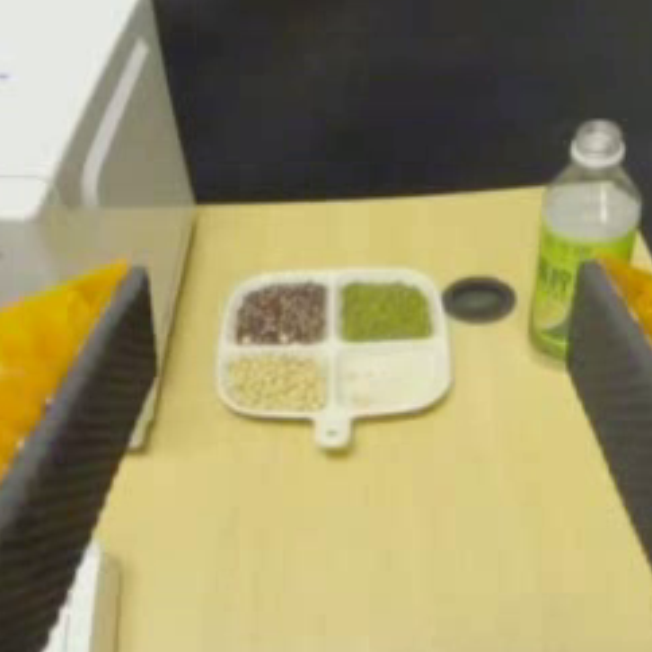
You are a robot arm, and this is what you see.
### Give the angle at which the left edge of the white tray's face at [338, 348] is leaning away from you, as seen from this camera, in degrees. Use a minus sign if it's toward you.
6

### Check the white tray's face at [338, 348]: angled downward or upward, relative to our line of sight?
up

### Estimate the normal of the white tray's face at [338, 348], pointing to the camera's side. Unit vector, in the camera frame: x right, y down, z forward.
(-0.09, -0.66, -0.75)

